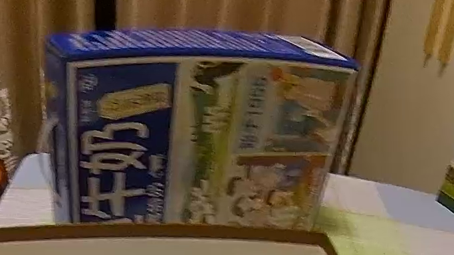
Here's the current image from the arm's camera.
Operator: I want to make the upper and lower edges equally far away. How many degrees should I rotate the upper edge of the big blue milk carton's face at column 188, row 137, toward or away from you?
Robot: turn it away from me by 25°
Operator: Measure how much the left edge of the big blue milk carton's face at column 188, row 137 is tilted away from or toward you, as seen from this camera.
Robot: toward me by 24°
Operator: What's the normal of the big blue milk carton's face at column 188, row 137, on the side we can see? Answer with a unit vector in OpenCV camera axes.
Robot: x=0.43, y=0.39, z=-0.81
